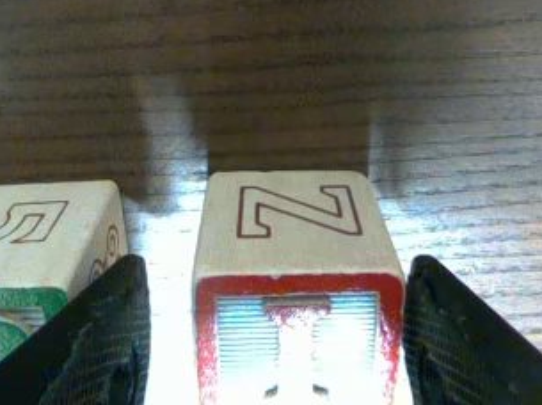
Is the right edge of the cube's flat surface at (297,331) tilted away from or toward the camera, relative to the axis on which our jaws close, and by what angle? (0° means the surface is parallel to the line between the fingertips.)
Away by 1°

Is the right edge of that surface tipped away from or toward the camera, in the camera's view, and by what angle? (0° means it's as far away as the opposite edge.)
Away by 4°

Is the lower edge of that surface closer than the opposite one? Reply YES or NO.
NO

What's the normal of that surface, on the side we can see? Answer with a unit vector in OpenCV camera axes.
x=0.02, y=0.47, z=-0.88

